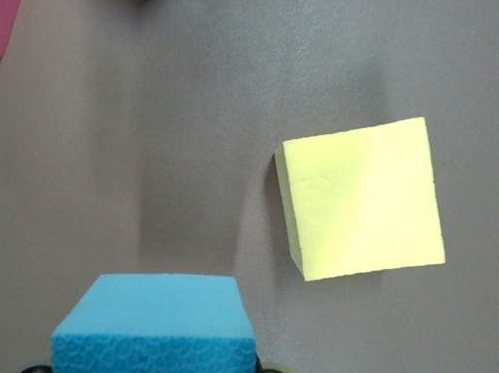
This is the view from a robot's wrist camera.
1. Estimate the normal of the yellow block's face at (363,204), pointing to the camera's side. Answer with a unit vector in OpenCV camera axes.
[0.00, 0.02, -1.00]
